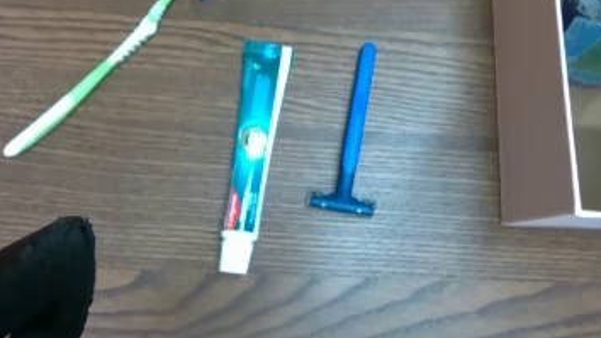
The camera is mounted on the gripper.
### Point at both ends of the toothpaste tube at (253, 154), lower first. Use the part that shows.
(233, 273) and (271, 43)

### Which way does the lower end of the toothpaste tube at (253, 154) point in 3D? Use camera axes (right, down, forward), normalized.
[-0.12, 0.98, -0.12]

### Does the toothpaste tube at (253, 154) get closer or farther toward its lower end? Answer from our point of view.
Closer

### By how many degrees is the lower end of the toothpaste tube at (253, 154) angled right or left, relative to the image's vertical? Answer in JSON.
{"direction": "left", "degrees": 9}

